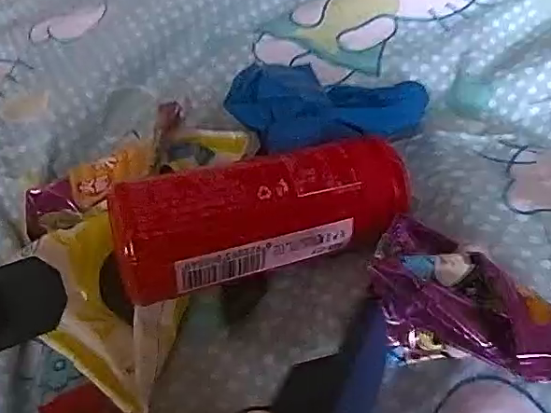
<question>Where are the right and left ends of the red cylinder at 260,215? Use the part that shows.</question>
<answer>407,178 and 115,252</answer>
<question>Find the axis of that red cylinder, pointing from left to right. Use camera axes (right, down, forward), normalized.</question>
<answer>(0.91, -0.22, 0.34)</answer>
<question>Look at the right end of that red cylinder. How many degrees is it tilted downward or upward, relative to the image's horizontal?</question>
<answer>14 degrees up</answer>
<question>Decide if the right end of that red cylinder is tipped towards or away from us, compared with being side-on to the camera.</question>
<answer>away</answer>
